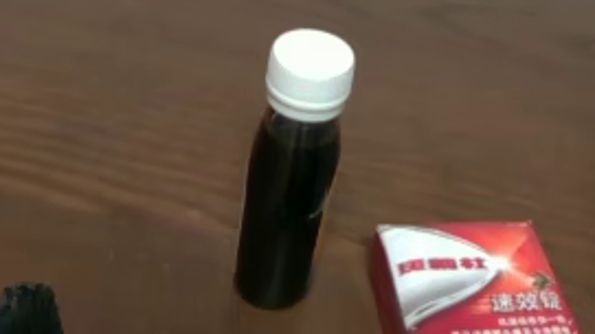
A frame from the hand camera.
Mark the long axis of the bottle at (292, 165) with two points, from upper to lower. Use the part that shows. (318, 31) and (266, 308)
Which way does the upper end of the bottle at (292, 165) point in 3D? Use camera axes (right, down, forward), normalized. [0.14, -0.75, -0.65]
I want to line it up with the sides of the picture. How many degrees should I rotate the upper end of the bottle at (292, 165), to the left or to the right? turn it left by 11°
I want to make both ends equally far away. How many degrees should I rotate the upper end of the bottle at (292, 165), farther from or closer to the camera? turn it farther from the camera by 42°
